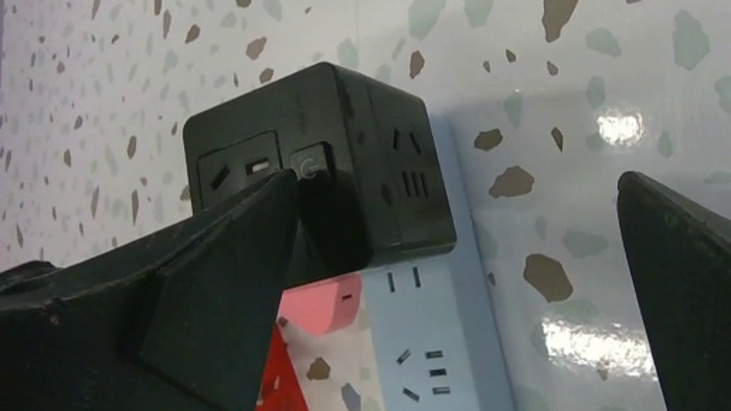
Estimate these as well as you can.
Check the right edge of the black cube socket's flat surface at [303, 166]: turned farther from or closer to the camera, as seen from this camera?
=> closer
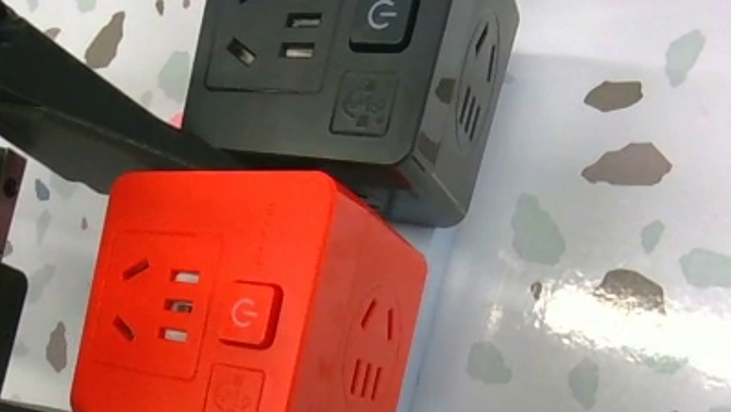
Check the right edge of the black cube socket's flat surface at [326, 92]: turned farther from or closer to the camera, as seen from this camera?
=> closer
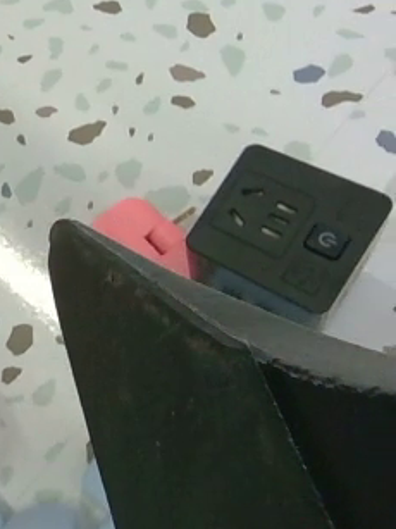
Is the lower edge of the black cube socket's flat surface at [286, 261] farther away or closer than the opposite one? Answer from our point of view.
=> closer
